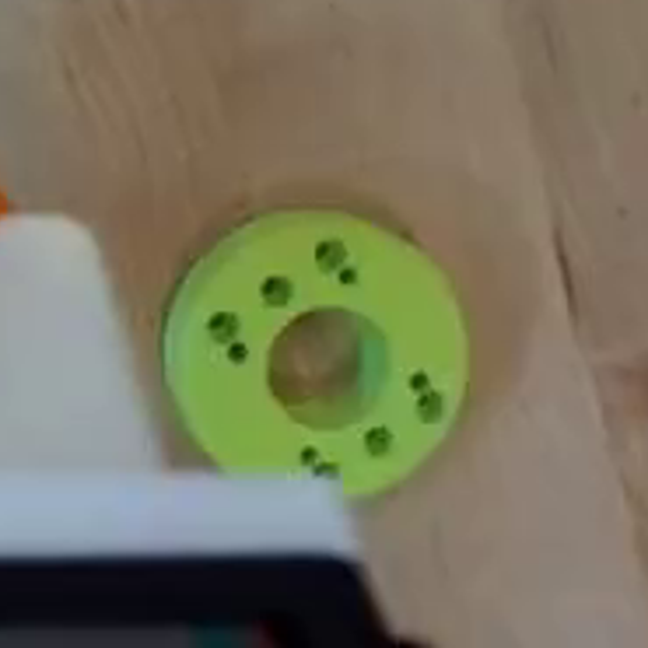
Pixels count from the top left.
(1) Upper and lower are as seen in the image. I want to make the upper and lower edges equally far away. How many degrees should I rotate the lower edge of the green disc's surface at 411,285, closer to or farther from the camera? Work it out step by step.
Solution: Normal (right, down, forward): x=0.41, y=0.29, z=-0.86
Result: Turn it closer to the camera by 17°.
